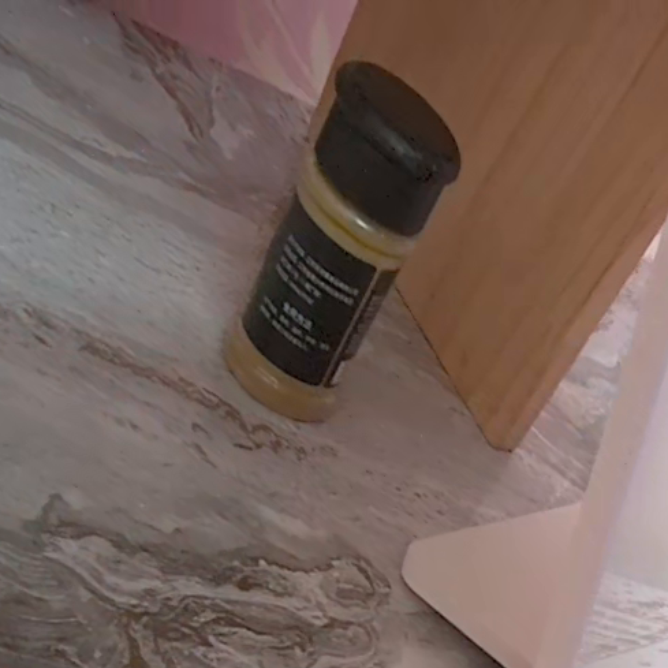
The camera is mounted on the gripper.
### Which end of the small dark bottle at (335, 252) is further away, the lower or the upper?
lower

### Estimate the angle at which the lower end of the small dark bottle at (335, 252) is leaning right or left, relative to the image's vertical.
left by 25°

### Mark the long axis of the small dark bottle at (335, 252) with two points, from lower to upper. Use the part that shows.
(263, 403) and (412, 89)

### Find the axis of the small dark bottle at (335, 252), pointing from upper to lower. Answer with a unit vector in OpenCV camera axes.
x=-0.46, y=0.76, z=0.46

